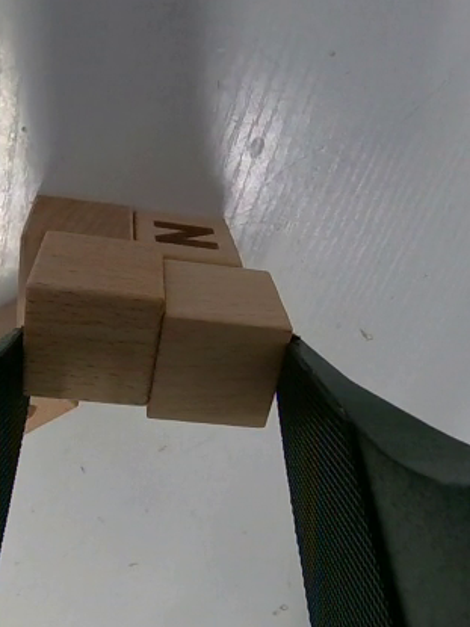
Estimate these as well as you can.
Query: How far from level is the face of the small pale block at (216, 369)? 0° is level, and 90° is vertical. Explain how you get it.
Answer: Normal (right, down, forward): x=0.13, y=0.52, z=-0.85
Up: x=0.16, y=0.54, z=-0.82
Result: 3 degrees
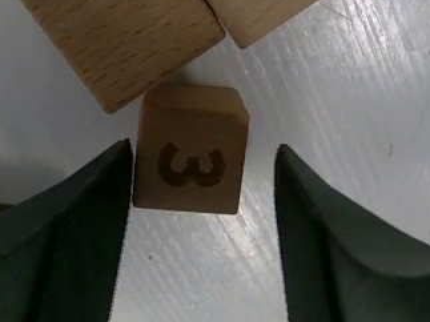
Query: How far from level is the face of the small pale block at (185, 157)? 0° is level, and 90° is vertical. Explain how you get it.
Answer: Normal (right, down, forward): x=0.09, y=0.36, z=-0.93
Up: x=0.06, y=0.36, z=-0.93
Result: 1 degree
